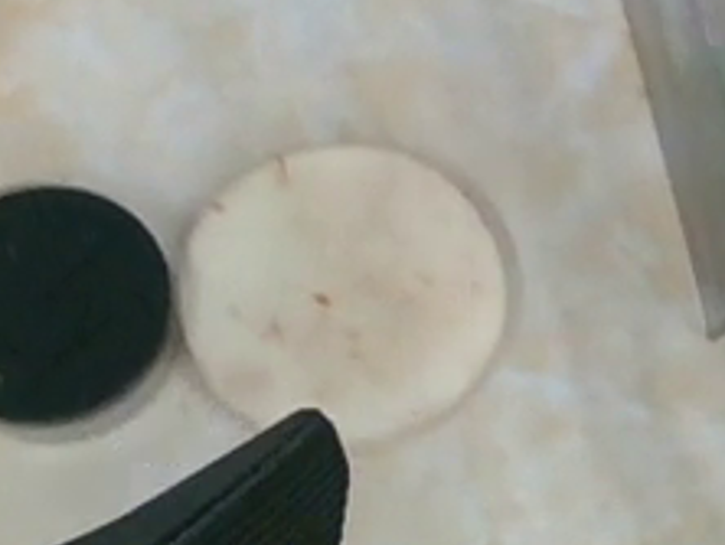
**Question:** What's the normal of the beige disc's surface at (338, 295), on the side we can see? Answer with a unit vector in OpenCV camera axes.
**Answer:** (0.04, -0.30, -0.95)

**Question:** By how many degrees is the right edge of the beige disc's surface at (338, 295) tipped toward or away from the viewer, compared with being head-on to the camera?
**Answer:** away by 2 degrees

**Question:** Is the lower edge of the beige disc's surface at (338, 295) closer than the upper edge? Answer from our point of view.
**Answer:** yes

